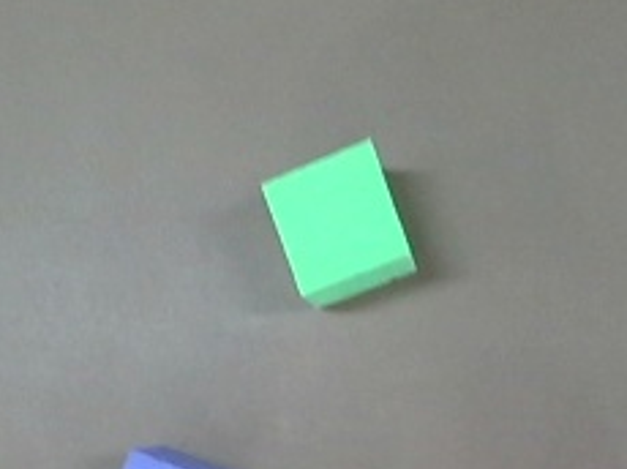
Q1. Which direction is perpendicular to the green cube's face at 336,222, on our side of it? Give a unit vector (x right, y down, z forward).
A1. (-0.13, -0.16, -0.98)

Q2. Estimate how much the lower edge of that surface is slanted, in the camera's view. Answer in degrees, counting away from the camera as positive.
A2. -10

